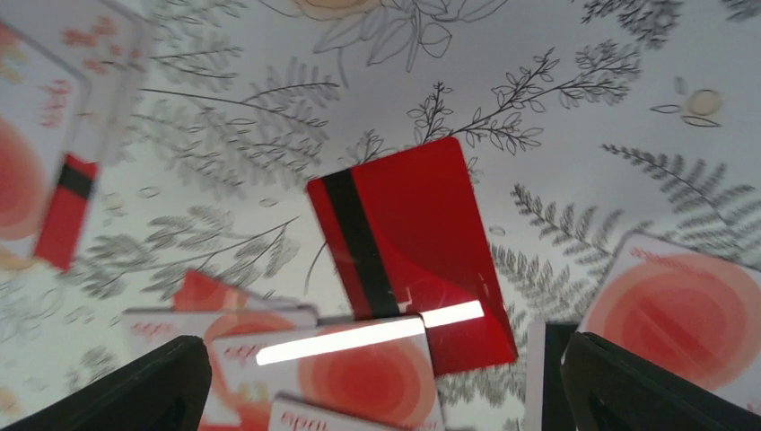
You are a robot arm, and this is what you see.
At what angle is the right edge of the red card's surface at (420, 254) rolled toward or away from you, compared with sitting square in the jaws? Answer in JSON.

{"direction": "toward", "degrees": 7}

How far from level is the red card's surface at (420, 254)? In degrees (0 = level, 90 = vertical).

0°

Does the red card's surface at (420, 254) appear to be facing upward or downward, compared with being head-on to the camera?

down

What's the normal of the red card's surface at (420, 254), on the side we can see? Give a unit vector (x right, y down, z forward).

(-0.15, 0.27, -0.95)

